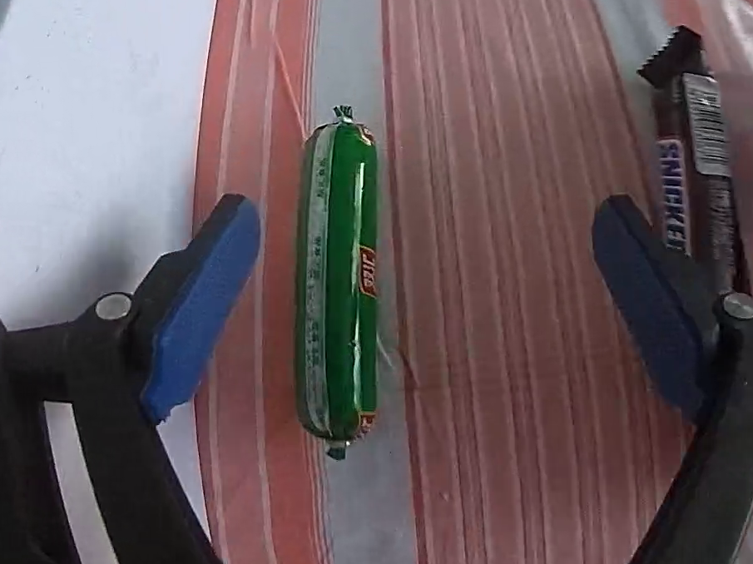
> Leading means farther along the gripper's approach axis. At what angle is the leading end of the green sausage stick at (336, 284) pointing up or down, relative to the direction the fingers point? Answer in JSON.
{"direction": "up", "degrees": 43}
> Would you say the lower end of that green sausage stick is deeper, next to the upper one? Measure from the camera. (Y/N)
N
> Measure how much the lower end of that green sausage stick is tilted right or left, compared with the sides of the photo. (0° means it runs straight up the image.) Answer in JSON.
{"direction": "left", "degrees": 1}
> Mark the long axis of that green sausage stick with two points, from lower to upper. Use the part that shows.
(336, 459) and (343, 105)
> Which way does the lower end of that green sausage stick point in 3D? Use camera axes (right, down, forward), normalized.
(-0.01, 0.99, -0.14)
